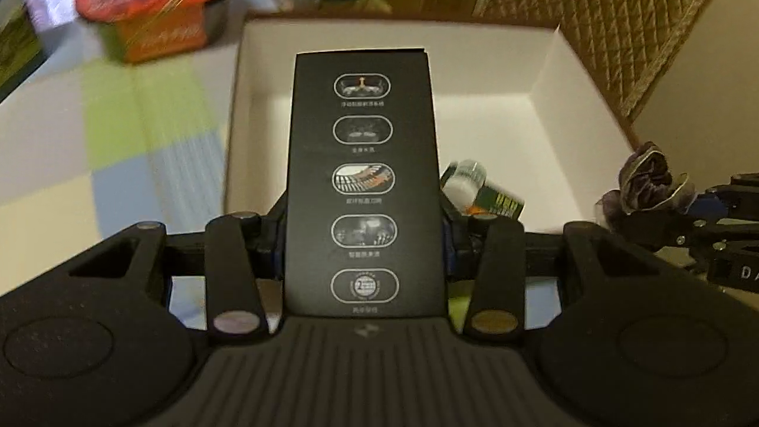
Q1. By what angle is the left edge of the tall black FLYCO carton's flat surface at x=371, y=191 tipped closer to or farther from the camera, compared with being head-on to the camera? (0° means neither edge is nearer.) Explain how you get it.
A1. Normal (right, down, forward): [-0.01, -0.35, -0.94]
Result: Farther from the camera by 2 degrees

